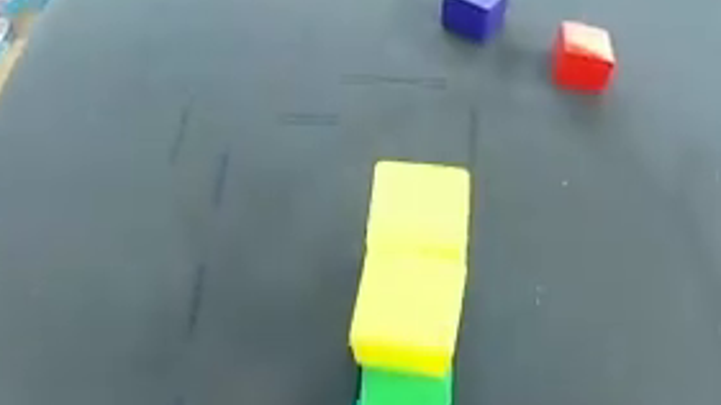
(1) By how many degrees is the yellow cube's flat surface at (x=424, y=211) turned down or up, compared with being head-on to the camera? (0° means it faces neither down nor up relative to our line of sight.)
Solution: 30 degrees up
